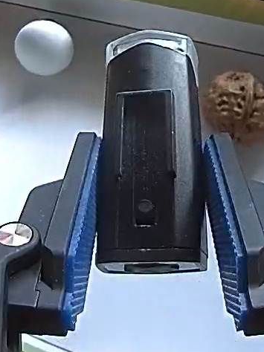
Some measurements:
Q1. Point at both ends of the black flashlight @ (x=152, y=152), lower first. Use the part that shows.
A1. (x=148, y=274) and (x=154, y=31)

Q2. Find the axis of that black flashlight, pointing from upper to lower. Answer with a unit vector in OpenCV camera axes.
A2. (-0.04, 0.95, -0.32)

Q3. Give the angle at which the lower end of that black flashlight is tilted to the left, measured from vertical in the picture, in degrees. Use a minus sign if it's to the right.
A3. 1

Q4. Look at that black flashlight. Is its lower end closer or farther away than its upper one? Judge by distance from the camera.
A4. closer

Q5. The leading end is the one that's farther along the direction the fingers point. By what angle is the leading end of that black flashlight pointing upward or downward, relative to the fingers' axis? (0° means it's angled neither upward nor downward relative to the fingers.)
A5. 38 degrees up

